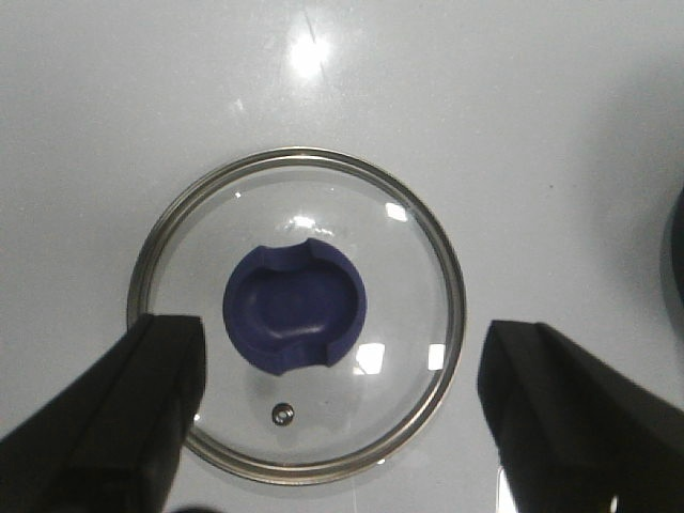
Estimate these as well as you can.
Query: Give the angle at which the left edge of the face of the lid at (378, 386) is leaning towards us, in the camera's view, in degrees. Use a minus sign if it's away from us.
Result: 5
